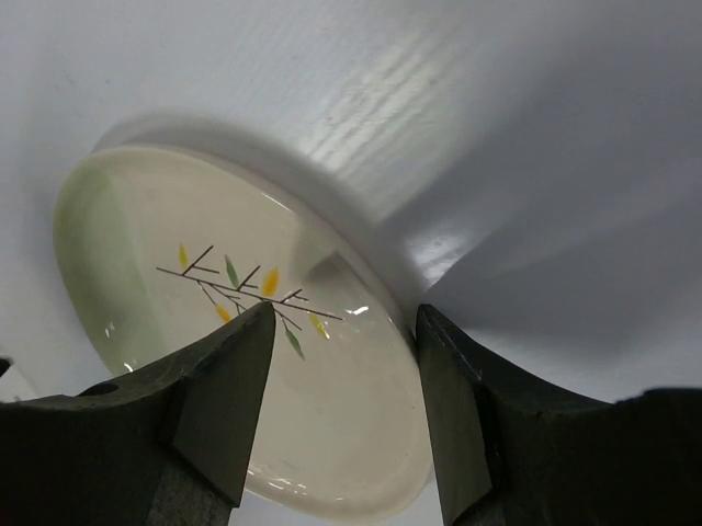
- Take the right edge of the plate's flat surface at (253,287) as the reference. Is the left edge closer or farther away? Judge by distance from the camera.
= Farther away
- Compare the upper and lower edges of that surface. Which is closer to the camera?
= Upper
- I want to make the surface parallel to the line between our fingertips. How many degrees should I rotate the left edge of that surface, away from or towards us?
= Turn it towards us by 24°
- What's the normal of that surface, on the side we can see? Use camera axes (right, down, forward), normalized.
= [-0.43, 0.50, -0.75]
